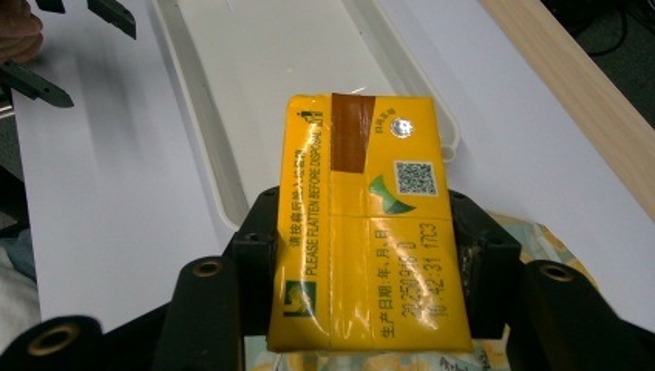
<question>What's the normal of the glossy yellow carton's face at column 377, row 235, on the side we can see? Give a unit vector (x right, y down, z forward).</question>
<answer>[0.00, -0.41, -0.91]</answer>
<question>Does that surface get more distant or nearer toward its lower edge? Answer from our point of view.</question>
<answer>nearer</answer>
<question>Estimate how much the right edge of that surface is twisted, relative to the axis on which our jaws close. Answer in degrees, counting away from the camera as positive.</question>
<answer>0</answer>
